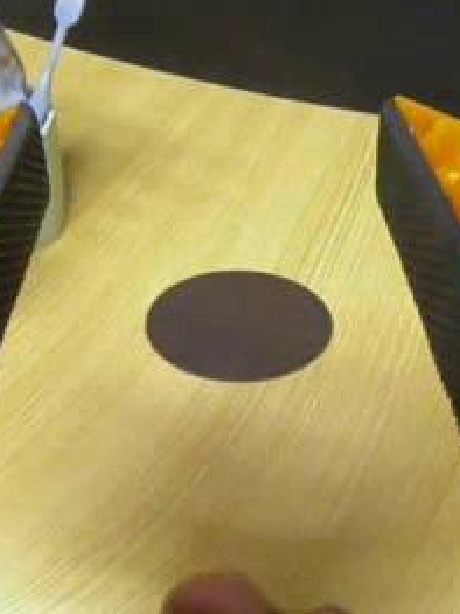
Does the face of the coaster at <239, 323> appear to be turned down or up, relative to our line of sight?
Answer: up
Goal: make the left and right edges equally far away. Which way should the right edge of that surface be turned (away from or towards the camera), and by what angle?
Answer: turn it 5° towards the camera
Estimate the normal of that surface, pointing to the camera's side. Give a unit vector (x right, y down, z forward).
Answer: [0.06, -0.59, -0.80]
